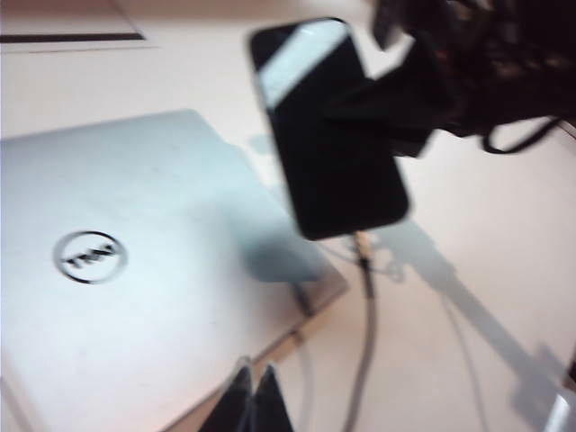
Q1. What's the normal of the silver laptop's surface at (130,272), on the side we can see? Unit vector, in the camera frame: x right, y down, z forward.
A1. (0.39, -0.62, -0.68)

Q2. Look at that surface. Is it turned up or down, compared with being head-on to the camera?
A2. up

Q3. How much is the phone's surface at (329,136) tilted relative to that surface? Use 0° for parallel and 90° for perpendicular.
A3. 37°

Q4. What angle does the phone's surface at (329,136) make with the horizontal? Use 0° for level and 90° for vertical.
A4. 38°

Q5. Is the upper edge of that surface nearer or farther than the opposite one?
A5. farther

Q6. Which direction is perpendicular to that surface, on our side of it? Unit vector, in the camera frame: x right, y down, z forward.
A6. (0.01, -0.21, -0.98)

